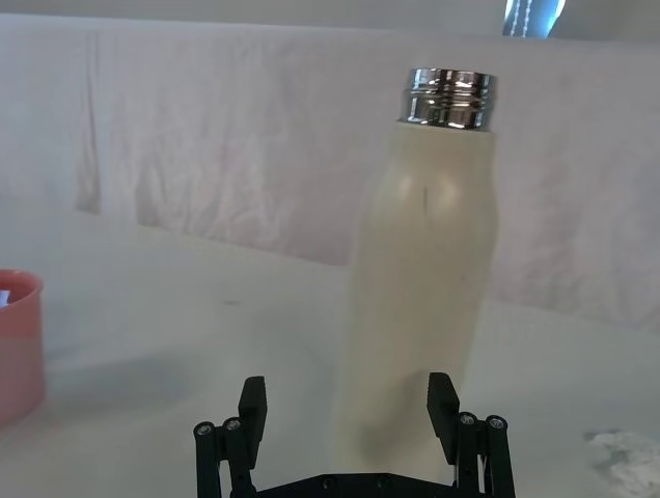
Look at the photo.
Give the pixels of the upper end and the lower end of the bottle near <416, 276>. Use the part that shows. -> <466, 71> and <364, 480>
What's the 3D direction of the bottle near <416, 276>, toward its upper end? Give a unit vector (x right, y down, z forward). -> x=0.18, y=-0.95, z=-0.25
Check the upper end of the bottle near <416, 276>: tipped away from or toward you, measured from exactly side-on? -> toward
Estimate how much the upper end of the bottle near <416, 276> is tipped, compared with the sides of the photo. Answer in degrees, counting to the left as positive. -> -14
